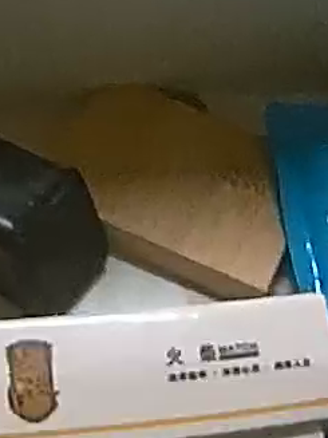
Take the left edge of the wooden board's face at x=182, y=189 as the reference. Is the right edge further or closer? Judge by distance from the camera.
further
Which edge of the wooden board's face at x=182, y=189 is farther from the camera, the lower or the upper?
upper
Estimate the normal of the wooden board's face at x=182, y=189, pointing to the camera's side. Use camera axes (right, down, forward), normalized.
x=0.15, y=-0.59, z=-0.79
